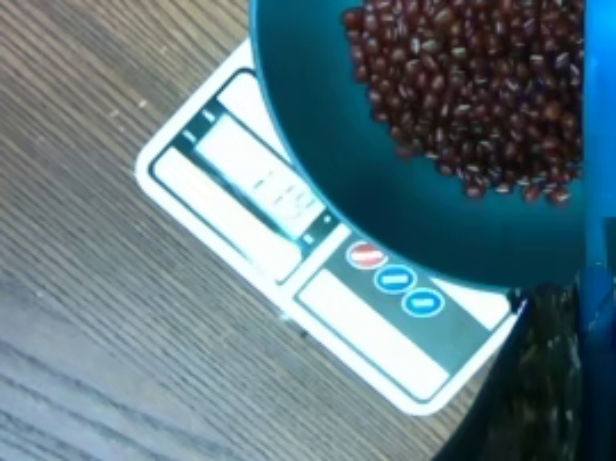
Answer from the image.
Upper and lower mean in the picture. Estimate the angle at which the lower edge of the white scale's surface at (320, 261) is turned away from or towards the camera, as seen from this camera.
away by 17 degrees
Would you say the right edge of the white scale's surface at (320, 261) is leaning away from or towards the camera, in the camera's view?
towards
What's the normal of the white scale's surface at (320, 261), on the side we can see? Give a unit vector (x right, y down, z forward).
(-0.29, 0.24, -0.93)
